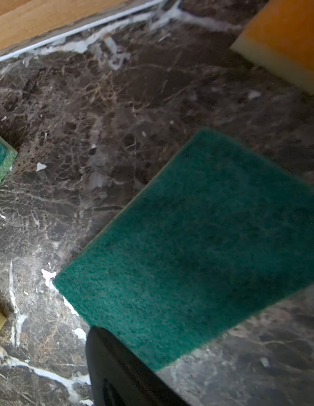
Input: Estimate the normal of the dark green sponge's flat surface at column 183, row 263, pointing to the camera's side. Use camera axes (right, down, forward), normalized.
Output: x=0.03, y=0.06, z=-1.00
